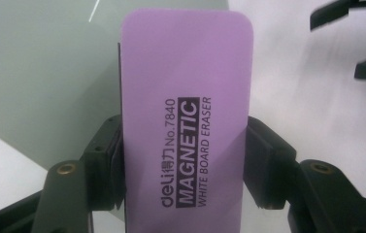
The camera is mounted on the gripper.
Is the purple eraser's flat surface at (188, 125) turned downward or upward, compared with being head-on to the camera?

downward

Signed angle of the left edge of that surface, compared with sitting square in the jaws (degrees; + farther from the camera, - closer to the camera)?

-4

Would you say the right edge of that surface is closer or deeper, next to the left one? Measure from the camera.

deeper

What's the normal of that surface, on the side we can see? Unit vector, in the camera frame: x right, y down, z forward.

(0.17, 0.14, -0.98)

